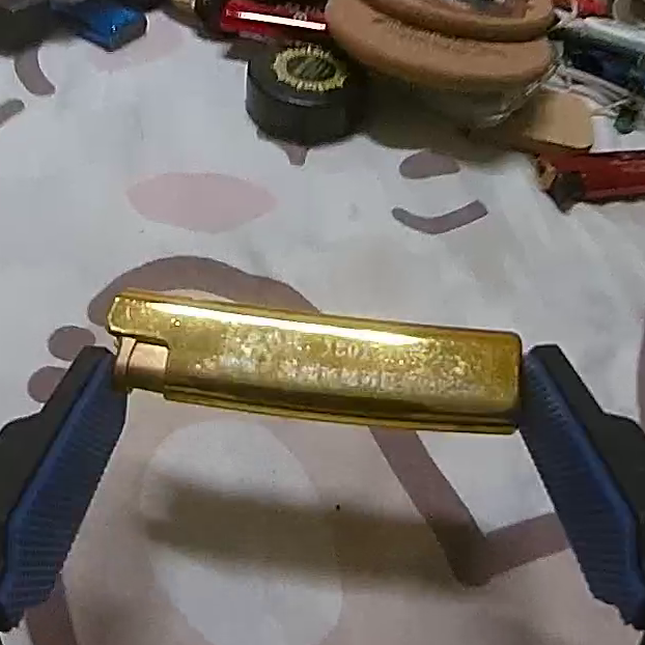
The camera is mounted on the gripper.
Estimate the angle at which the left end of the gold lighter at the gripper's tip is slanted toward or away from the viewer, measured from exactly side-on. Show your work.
Ends: left (105, 329); right (519, 392)
Axis, right to left (right, down, forward): (-0.99, -0.15, 0.02)
Result: away by 2°
